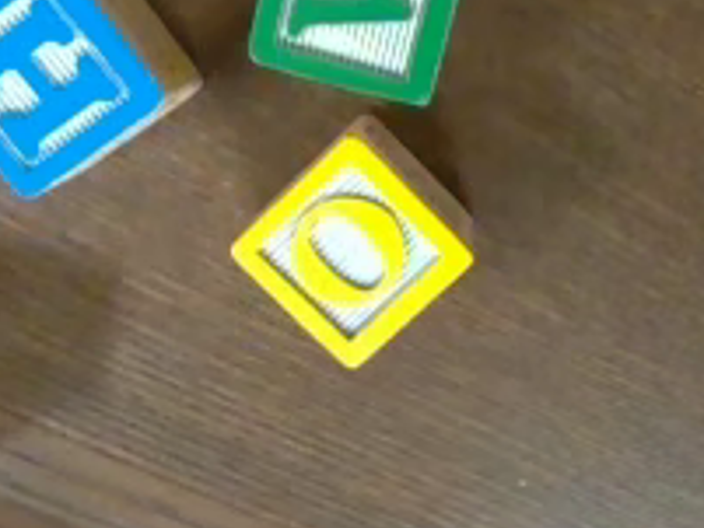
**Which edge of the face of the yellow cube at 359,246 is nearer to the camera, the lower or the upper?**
upper

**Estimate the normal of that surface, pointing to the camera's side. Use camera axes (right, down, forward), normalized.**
x=-0.11, y=0.24, z=-0.96

